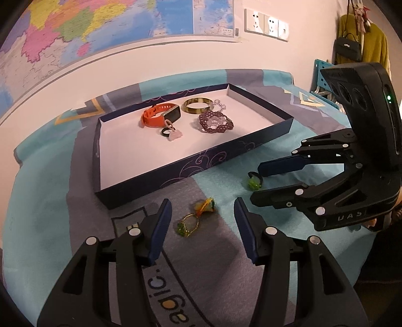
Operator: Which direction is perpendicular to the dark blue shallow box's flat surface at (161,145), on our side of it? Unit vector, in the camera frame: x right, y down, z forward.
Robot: (0.00, -0.69, -0.72)
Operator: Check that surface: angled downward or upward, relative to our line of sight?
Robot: upward
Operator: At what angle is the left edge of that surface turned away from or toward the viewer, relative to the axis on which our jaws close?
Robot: away from the viewer by 1 deg
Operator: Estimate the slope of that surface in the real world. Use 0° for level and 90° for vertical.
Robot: 1 deg
